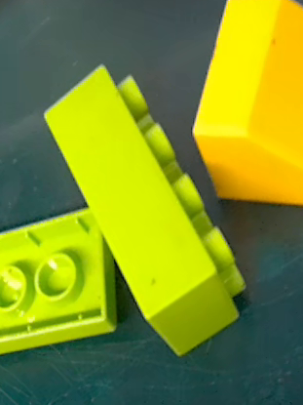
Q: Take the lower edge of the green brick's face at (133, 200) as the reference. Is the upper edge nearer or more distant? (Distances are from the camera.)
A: more distant
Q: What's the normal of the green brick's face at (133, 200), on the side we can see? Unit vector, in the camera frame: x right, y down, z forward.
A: (-0.27, -0.44, -0.86)
